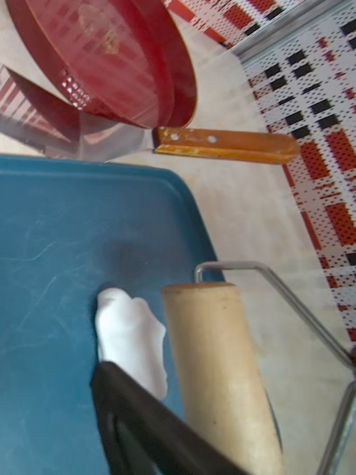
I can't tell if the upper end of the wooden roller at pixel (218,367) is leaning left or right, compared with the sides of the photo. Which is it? Left.
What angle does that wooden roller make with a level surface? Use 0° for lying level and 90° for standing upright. 5 deg.
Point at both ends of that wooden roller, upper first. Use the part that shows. (198,282) and (244,472)
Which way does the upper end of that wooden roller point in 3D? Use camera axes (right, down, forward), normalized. [-0.18, -0.98, 0.09]
